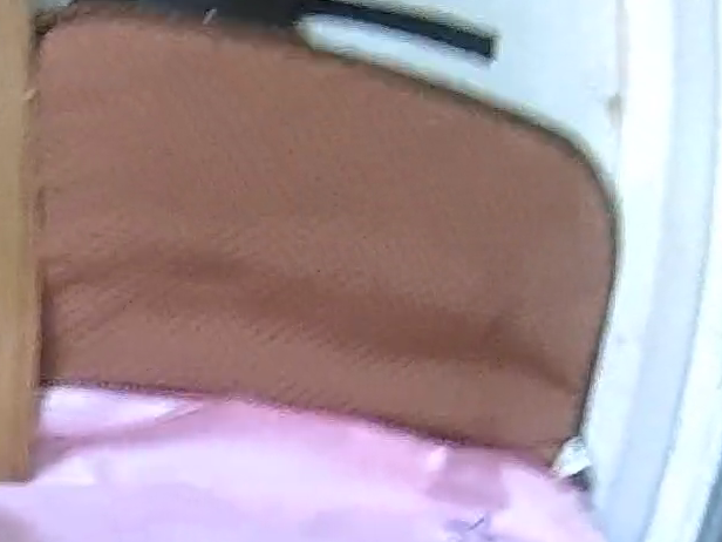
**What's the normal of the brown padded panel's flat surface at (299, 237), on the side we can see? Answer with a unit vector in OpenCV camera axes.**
[0.41, 0.10, -0.90]

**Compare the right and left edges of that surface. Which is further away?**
The right edge

